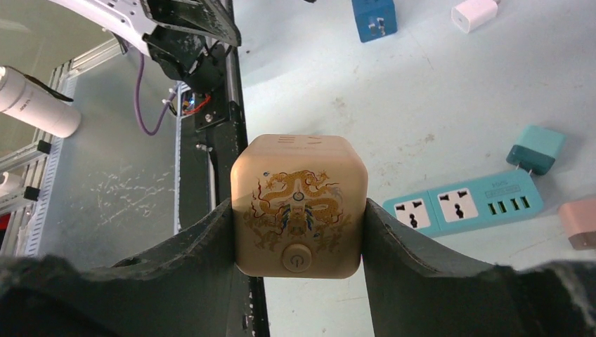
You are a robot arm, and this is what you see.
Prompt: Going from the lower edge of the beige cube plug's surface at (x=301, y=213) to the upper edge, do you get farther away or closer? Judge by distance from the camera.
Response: closer

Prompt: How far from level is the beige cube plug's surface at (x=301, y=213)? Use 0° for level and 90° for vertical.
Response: 42°

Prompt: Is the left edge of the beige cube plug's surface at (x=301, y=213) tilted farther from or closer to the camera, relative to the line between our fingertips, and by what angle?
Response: farther from the camera by 1°

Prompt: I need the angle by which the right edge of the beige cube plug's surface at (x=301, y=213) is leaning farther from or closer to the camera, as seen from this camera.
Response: closer to the camera by 1°

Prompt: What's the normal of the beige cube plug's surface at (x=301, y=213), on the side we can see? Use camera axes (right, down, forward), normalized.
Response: [-0.03, 0.24, -0.97]

